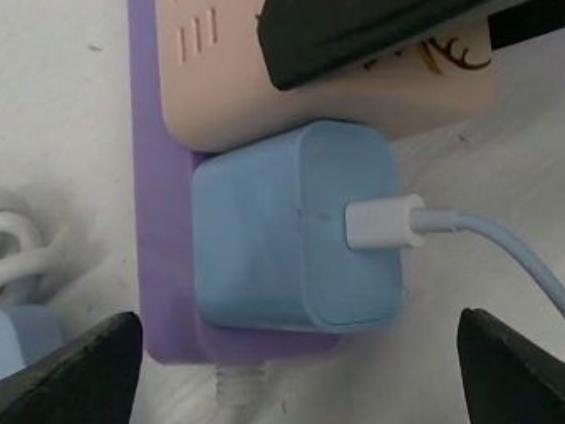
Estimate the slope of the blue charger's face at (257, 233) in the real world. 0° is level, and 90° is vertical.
44 degrees

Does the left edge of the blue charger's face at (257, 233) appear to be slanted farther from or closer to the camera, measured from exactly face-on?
Farther

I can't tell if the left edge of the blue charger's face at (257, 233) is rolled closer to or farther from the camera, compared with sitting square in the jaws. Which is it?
Farther

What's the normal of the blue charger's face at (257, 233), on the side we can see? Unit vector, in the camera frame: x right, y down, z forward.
(-0.79, -0.01, -0.61)

